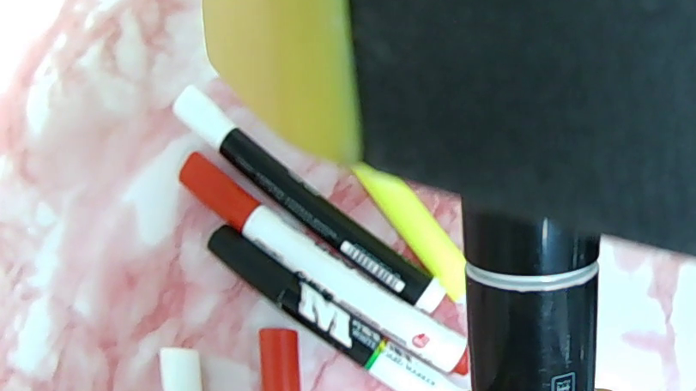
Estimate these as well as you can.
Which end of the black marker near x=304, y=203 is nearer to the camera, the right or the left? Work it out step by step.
Ends: left x=180, y=93; right x=438, y=305
Axis, right to left (right, down, forward): [-0.78, -0.60, 0.18]
Result: Right.
